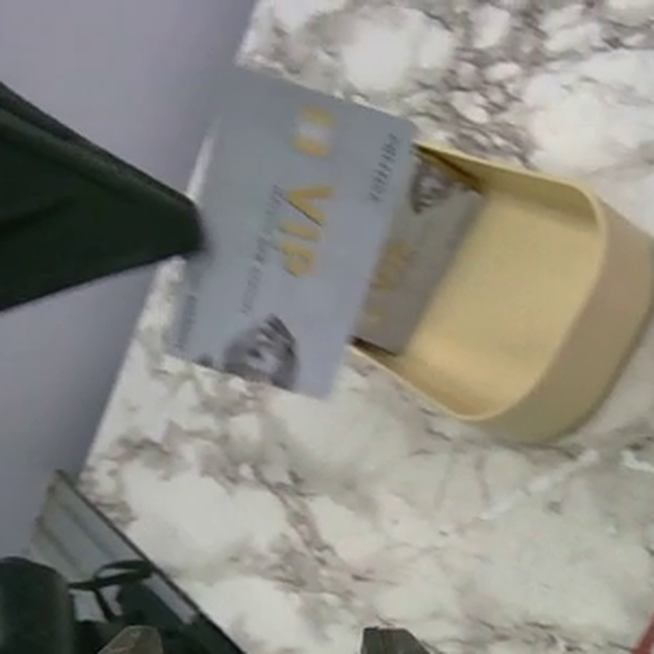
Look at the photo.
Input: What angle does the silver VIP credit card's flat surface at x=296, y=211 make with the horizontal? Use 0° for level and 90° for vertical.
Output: 65 deg
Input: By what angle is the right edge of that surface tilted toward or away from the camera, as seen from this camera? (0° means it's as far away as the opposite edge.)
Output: 1 deg away
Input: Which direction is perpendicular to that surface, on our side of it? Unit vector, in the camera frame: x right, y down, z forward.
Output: [0.04, 0.24, -0.97]
